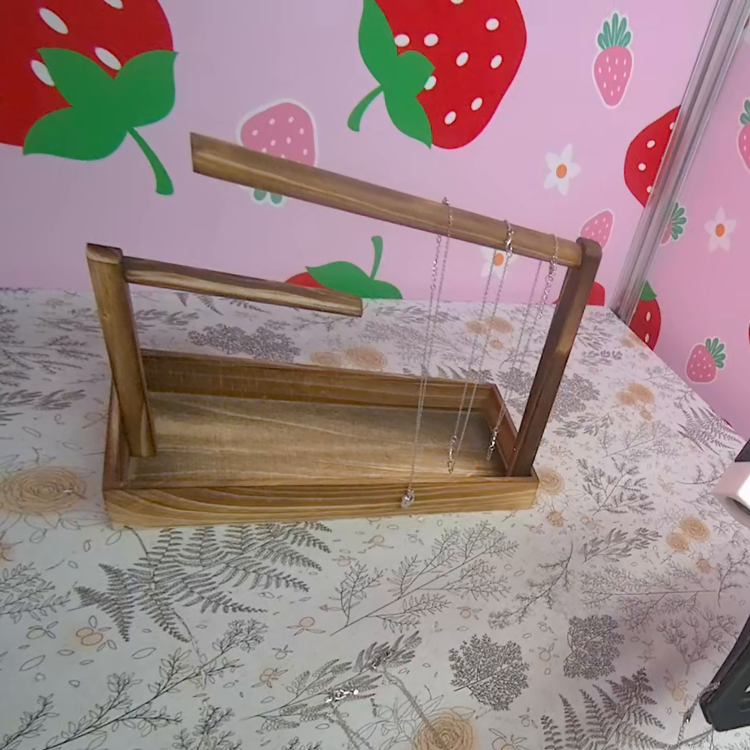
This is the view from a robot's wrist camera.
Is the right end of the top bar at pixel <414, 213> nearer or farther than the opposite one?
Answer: Farther
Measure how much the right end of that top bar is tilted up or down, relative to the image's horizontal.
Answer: 15° down
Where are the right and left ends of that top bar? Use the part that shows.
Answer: <580, 258> and <191, 153>
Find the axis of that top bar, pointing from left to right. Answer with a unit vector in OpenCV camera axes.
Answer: (0.98, 0.03, 0.21)
